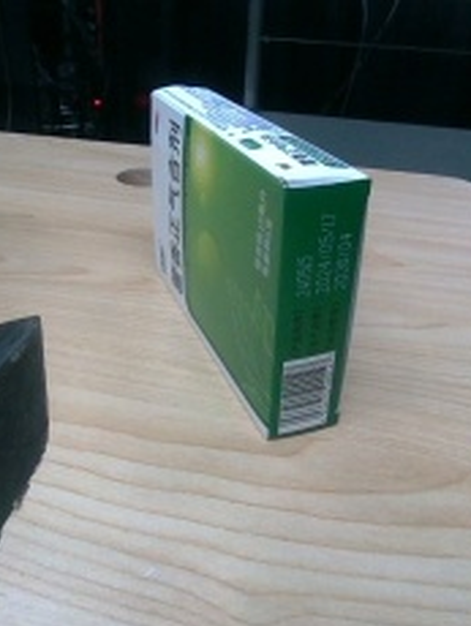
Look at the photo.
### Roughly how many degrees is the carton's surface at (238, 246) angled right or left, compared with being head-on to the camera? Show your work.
Normal (right, down, forward): (-0.92, 0.16, -0.35)
Result: left by 68 deg

